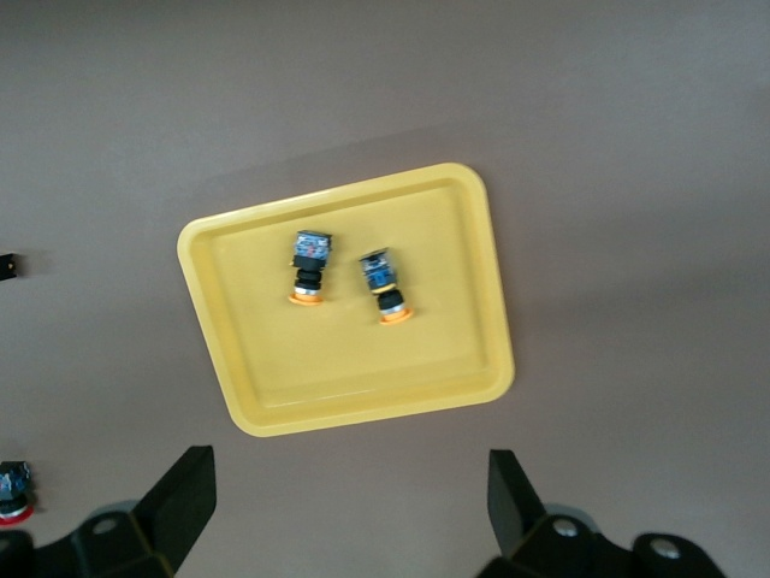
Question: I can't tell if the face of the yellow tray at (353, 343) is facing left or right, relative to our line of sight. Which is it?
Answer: Left

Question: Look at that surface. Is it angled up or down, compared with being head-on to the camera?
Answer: Down

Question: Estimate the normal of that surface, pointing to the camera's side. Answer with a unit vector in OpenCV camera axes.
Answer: [-0.08, 0.25, -0.97]

